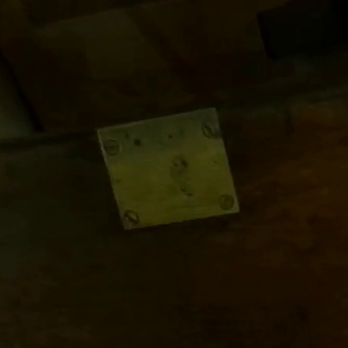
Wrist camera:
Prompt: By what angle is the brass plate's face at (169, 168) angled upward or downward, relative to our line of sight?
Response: 4° downward.

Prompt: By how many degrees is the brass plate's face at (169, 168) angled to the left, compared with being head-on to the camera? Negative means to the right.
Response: 28

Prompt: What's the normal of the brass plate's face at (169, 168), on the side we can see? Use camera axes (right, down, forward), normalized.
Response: [-0.46, 0.06, -0.89]

